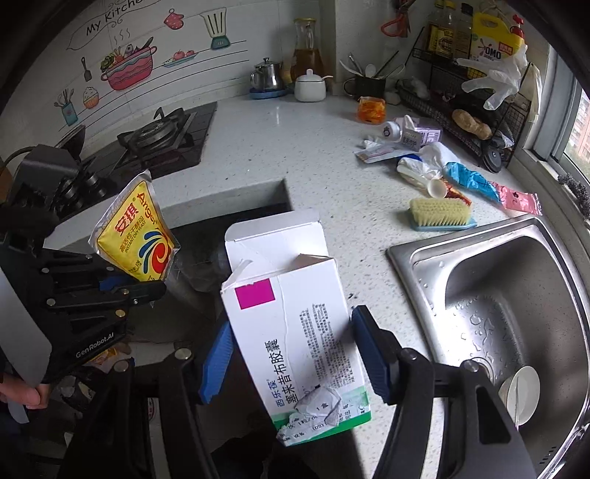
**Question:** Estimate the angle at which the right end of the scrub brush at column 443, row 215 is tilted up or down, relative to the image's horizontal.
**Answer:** 1 deg up

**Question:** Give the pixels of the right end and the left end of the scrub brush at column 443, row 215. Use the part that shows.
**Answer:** column 476, row 214 and column 409, row 216

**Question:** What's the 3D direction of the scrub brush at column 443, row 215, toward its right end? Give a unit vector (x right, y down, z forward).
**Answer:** x=0.99, y=-0.08, z=-0.10

